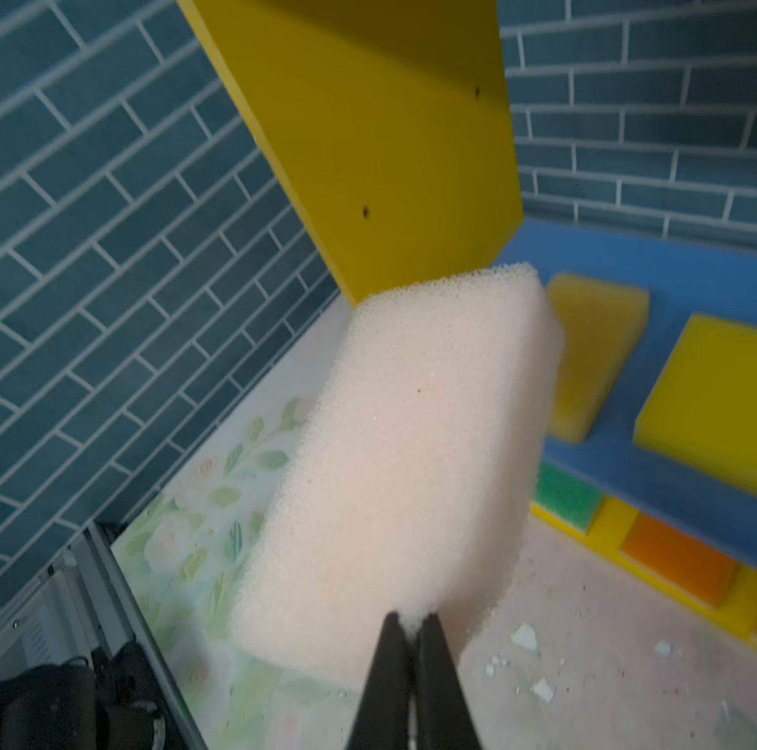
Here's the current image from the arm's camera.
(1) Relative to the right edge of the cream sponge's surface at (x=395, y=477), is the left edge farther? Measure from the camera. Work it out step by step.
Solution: Normal (right, down, forward): [-0.56, -0.54, -0.63]
Result: Yep.
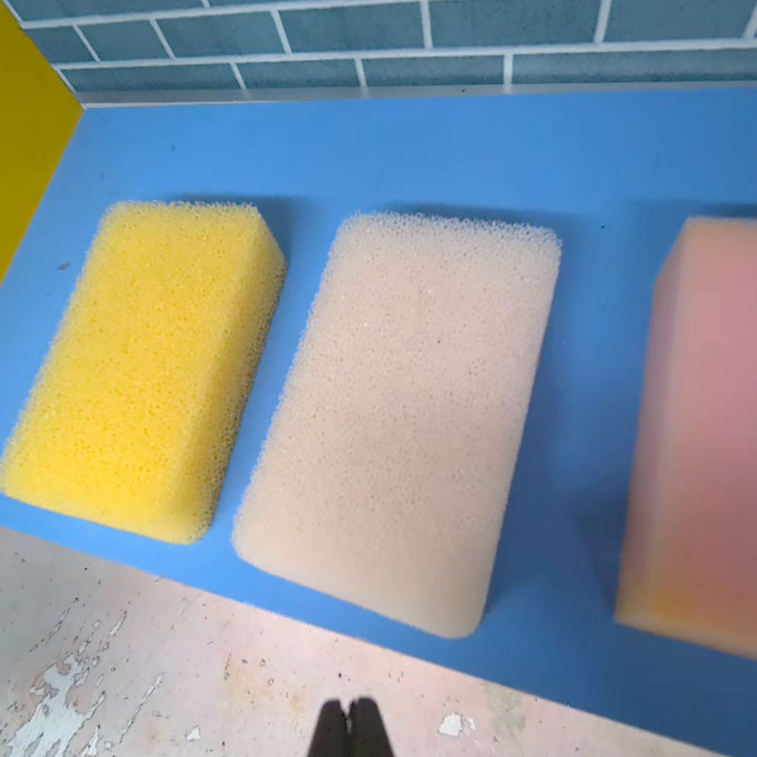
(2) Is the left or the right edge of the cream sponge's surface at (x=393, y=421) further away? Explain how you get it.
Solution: Normal (right, down, forward): [-0.20, -0.40, -0.90]
Result: Left.
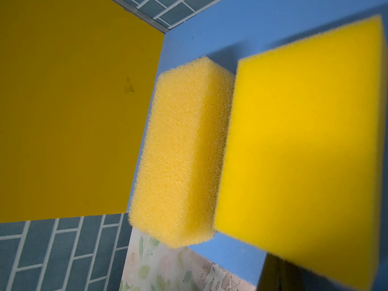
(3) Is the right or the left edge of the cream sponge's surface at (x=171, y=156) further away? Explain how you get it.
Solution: Normal (right, down, forward): [-0.83, -0.18, -0.53]
Result: Left.
